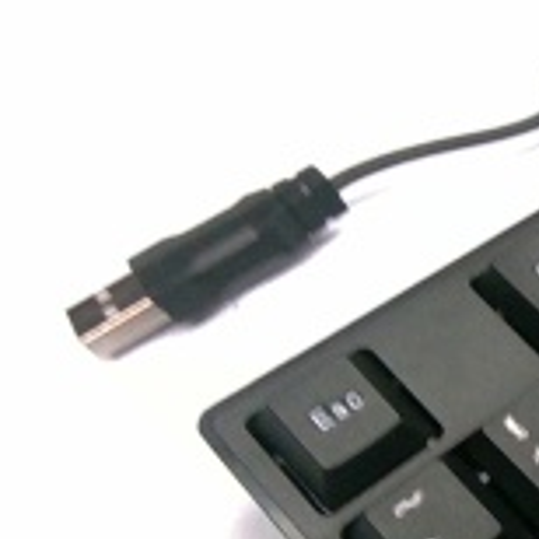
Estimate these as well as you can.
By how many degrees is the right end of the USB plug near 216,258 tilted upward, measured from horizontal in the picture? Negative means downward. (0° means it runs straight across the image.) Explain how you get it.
Ends: right 333,185; left 82,341
Result: 32
